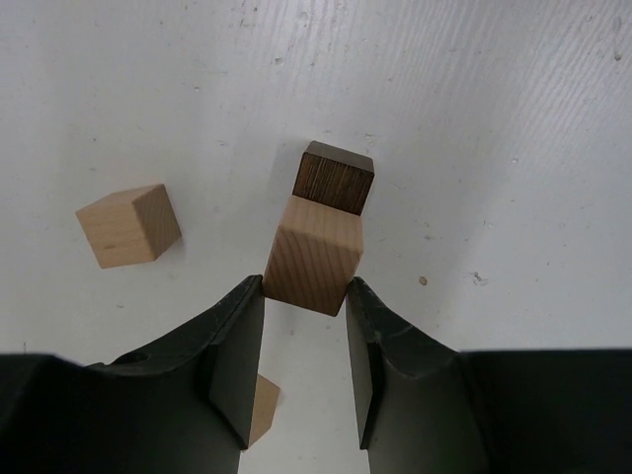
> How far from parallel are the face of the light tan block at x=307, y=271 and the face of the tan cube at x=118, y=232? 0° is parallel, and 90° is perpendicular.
2 deg.
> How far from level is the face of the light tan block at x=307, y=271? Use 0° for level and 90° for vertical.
2 deg.
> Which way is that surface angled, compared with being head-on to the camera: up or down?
Down.
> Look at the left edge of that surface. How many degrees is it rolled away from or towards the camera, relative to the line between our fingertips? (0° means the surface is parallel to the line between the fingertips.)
Away from the camera by 4 deg.
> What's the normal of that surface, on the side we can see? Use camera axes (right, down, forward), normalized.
(-0.08, 0.41, -0.91)
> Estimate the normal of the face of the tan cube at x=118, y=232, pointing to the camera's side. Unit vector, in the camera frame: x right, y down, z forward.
(-0.09, 0.39, -0.92)
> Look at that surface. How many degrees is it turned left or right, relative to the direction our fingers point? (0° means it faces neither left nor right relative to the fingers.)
Left by 5 deg.
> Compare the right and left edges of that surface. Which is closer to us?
The right edge.
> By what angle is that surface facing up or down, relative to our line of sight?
Down by 26 deg.
